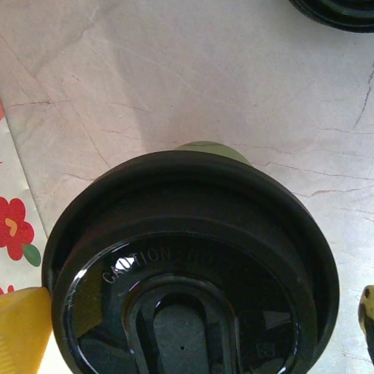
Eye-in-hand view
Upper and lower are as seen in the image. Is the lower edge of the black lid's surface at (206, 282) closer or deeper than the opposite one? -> Deeper
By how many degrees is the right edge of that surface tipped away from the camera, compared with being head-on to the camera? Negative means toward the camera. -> -1
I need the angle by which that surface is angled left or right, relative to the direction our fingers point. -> Left by 2 deg
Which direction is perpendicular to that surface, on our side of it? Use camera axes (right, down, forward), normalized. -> [-0.08, 0.27, -0.96]
